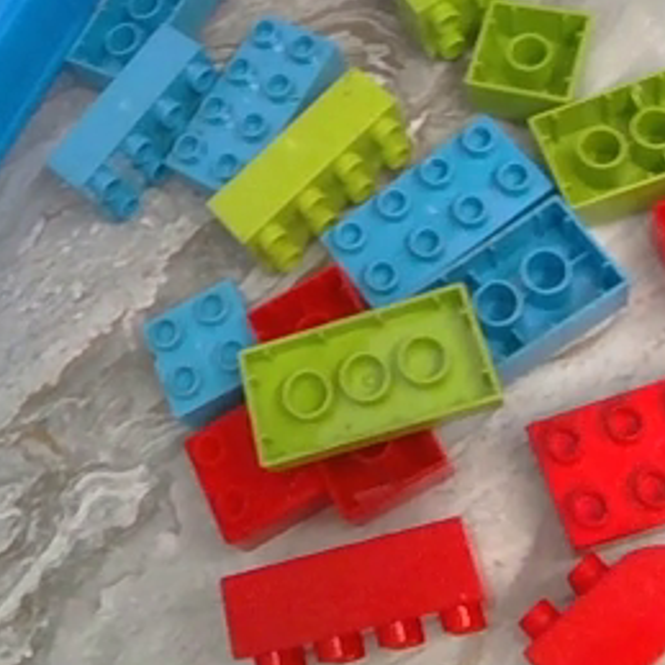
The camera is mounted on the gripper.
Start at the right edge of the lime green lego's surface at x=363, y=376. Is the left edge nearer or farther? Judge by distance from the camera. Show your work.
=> Normal (right, down, forward): x=-0.22, y=-0.28, z=-0.93
Result: farther
